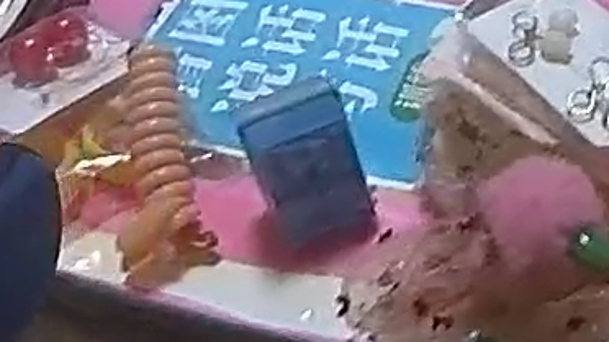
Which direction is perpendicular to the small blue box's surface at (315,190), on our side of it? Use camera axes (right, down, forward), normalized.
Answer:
(0.19, 0.60, -0.77)
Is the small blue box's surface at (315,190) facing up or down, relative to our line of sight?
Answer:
Down.
